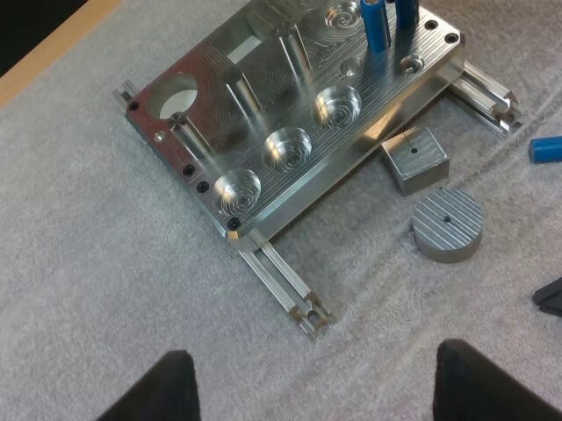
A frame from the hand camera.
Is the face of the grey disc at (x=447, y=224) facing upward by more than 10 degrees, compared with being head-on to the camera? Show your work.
Normal (right, down, forward): [-0.30, -0.39, -0.87]
Result: yes
